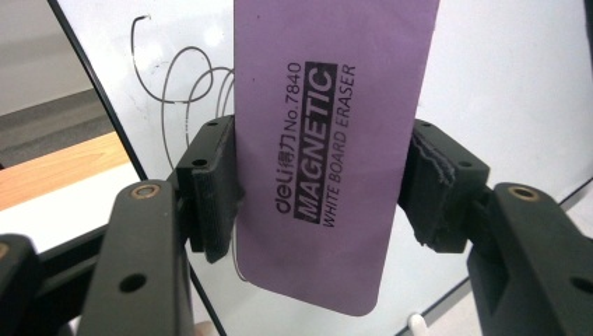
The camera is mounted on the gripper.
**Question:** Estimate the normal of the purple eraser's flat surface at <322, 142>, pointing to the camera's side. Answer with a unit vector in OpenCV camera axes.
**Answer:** (-0.24, 0.26, -0.94)

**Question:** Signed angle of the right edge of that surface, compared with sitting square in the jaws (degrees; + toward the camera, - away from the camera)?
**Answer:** 14

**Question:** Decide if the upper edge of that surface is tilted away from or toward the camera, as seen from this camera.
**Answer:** Toward.

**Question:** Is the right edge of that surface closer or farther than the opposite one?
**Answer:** Closer.

